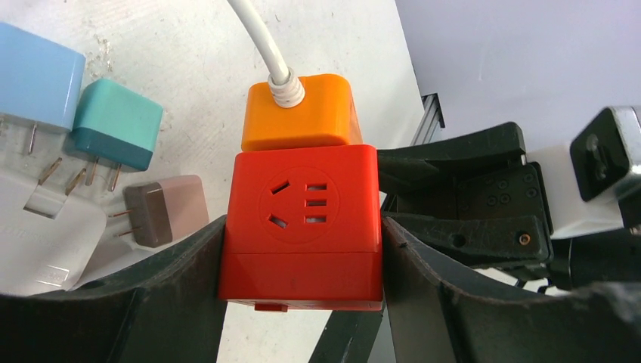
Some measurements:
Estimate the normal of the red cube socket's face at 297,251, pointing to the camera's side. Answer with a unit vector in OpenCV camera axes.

[-0.10, -0.36, -0.93]

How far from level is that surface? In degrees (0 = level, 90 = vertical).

62 degrees.

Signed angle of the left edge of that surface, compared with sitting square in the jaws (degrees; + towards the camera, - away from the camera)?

-5

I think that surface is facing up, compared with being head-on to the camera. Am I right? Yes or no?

Yes.

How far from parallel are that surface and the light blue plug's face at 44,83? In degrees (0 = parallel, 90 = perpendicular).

62 degrees.

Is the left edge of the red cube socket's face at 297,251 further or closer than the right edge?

Further.

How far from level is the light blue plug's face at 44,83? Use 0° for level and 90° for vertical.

1 degree.

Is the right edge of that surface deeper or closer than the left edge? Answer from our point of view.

Deeper.

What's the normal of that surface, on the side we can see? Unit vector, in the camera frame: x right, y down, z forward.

[0.81, 0.00, -0.59]

